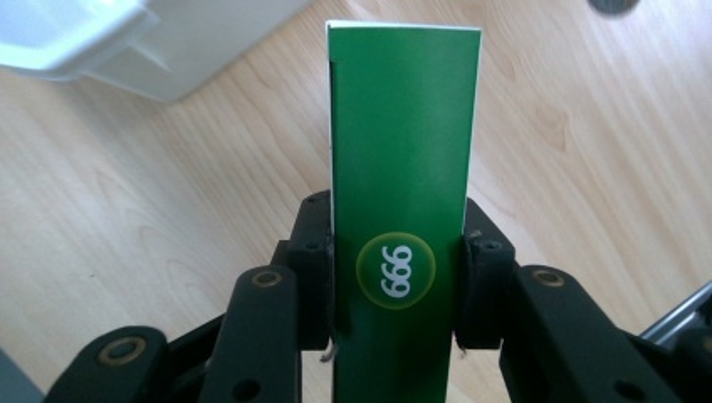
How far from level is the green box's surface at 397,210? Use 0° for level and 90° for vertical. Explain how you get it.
Normal (right, down, forward): x=0.02, y=0.20, z=-0.98
Up: x=0.11, y=0.09, z=-0.99
Result: 8°
